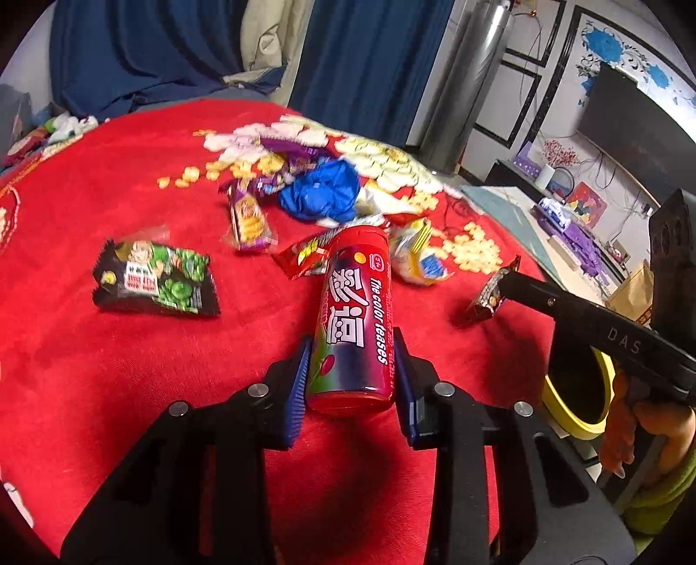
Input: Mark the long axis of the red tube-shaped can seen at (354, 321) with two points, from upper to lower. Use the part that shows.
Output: (361, 225) and (346, 416)
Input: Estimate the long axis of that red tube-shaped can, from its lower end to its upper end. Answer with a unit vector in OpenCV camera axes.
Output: (0.08, -0.74, 0.67)
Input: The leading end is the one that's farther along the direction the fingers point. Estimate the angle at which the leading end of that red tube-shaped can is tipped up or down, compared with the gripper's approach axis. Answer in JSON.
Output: {"direction": "up", "degrees": 32}
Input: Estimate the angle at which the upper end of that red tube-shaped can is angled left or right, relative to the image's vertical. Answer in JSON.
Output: {"direction": "right", "degrees": 4}
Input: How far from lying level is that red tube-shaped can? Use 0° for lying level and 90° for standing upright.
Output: 2 degrees
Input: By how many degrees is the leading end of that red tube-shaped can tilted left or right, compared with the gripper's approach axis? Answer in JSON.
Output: {"direction": "right", "degrees": 6}
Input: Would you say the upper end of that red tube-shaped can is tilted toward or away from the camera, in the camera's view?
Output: away
